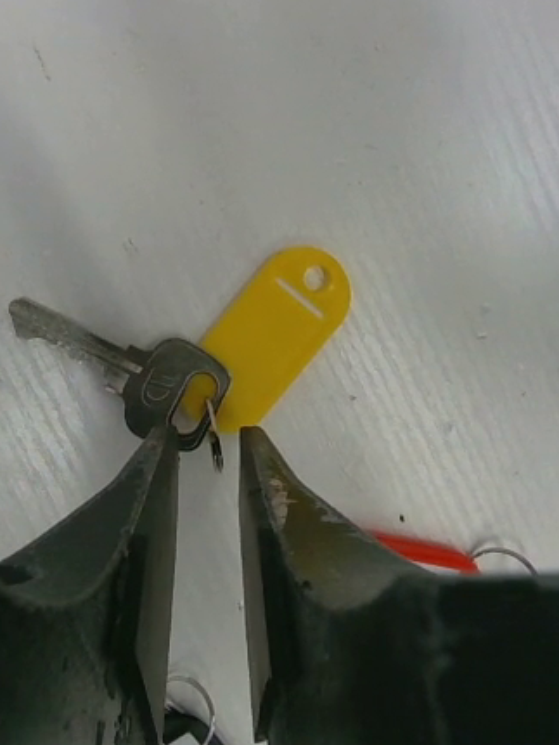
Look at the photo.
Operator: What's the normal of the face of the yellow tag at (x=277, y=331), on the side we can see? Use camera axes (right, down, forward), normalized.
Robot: [0.15, 0.14, -0.98]
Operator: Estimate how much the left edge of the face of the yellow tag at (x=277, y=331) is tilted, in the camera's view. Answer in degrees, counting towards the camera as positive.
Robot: 9
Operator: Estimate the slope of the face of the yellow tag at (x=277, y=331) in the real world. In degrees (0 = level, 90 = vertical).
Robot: 1°
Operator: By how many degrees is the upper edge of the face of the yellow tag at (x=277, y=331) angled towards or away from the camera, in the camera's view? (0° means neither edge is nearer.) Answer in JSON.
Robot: {"direction": "towards", "degrees": 5}
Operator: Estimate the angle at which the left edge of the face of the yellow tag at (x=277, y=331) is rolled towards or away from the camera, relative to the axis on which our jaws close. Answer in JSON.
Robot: {"direction": "towards", "degrees": 3}
